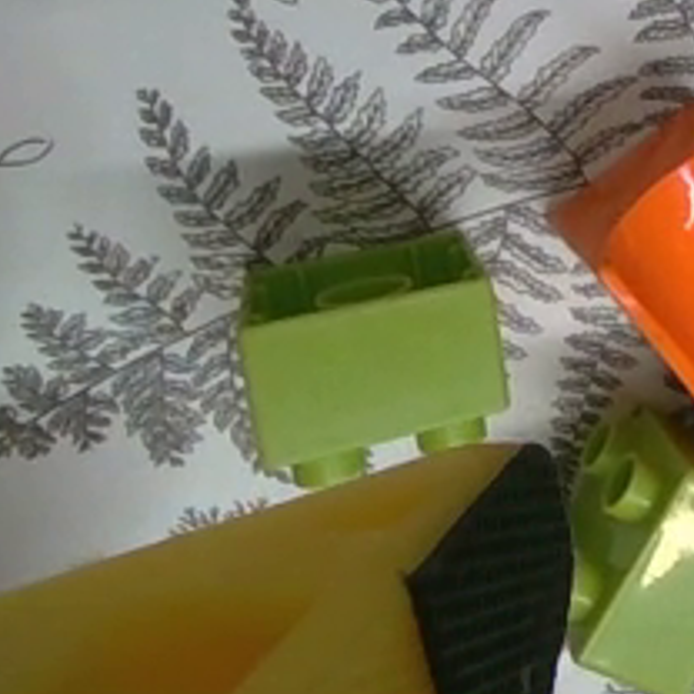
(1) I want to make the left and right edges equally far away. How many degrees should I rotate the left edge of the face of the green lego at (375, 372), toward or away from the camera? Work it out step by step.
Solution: Normal (right, down, forward): (0.05, 0.29, -0.96)
Result: Turn it away from the camera by 4°
